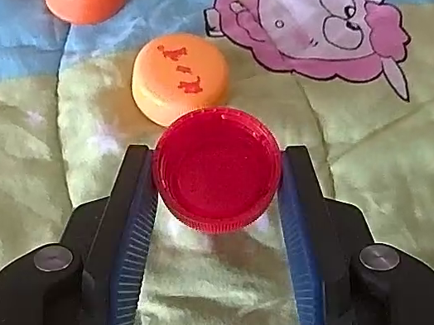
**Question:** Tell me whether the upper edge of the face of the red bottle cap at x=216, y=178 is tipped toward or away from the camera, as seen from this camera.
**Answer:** away

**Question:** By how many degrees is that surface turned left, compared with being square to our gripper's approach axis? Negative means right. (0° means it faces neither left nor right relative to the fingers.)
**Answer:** -9

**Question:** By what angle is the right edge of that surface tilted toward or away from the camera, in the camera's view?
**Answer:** away by 7 deg

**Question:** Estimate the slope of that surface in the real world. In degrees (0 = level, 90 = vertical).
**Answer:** 12 deg

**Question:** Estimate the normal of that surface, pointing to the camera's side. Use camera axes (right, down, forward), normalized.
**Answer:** x=0.12, y=-0.24, z=-0.96

